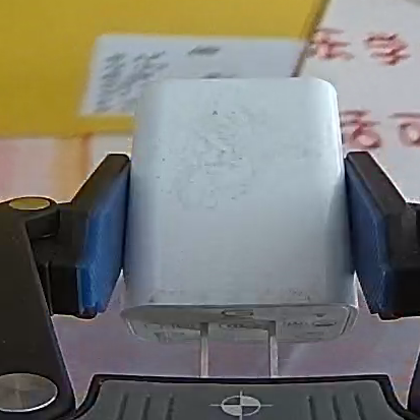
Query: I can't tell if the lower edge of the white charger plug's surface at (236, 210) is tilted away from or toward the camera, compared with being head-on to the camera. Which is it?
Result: Toward.
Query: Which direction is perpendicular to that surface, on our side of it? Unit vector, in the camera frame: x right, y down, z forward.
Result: (-0.02, -0.34, -0.94)
